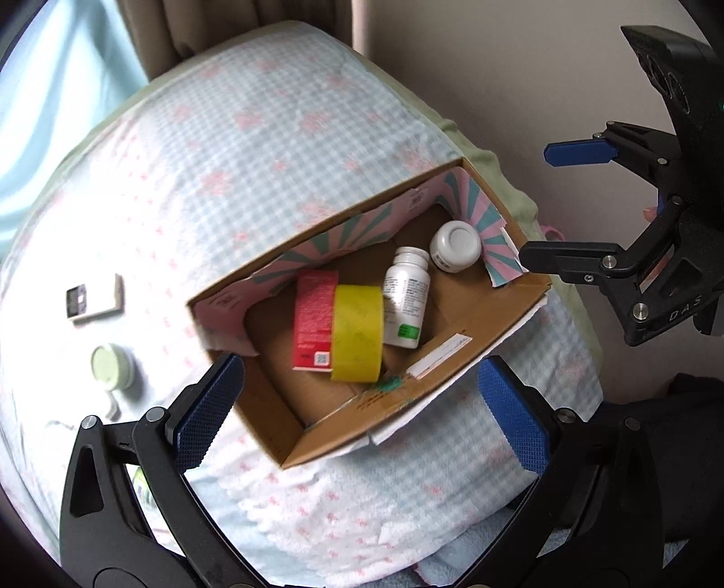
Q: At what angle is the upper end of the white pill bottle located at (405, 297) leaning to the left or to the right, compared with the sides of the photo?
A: 6 degrees right.
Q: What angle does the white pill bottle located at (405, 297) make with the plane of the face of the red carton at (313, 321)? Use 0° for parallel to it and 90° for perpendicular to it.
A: 2 degrees.
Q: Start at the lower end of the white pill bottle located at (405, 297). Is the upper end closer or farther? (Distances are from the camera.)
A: Farther.
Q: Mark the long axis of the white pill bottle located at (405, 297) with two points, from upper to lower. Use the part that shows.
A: (410, 246) and (400, 346)
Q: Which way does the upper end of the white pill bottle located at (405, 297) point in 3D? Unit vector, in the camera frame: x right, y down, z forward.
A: (0.14, -0.96, 0.23)
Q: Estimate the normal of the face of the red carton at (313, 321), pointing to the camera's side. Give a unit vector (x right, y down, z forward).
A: (0.07, -0.18, -0.98)
